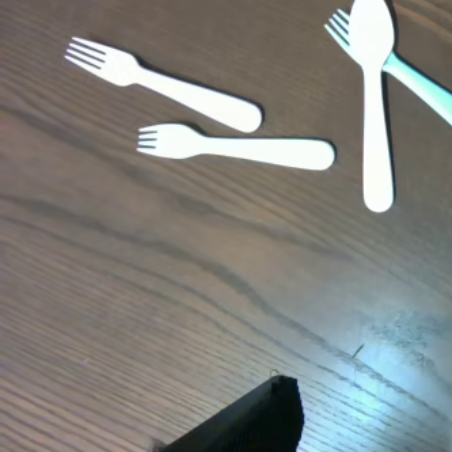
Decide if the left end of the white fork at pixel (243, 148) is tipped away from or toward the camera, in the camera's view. away
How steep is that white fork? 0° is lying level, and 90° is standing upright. 0°
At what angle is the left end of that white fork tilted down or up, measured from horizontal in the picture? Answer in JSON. {"direction": "up", "degrees": 5}
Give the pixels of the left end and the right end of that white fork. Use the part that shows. (137, 138) and (334, 156)
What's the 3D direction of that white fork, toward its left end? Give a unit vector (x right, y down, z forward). [-0.87, -0.10, 0.49]
